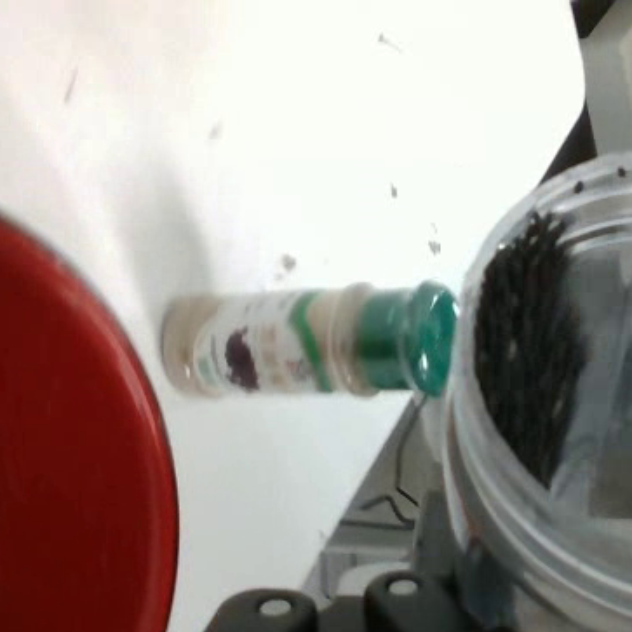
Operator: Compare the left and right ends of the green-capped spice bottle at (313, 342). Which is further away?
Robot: left
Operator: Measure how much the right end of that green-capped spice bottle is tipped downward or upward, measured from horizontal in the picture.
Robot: up by 3°
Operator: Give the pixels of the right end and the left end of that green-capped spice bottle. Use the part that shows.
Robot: (458, 335) and (163, 350)
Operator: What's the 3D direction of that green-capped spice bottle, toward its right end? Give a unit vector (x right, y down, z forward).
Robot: x=0.84, y=-0.06, z=-0.54
